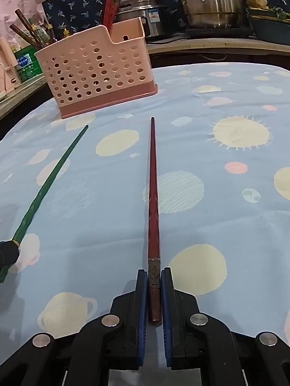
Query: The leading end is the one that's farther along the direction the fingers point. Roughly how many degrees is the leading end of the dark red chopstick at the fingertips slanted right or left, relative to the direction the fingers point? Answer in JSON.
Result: {"direction": "left", "degrees": 1}
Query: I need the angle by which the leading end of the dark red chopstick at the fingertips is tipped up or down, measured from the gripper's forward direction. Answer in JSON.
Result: {"direction": "up", "degrees": 34}
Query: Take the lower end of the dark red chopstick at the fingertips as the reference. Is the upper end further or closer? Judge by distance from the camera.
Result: Further.
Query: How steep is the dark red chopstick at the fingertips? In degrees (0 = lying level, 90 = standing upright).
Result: 3°.
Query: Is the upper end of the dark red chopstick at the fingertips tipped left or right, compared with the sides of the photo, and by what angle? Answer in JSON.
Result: {"direction": "left", "degrees": 1}
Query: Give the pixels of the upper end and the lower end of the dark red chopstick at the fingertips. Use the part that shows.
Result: [152, 117] and [155, 326]
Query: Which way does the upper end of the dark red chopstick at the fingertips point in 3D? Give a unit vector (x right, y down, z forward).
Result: (0.02, -0.66, 0.75)
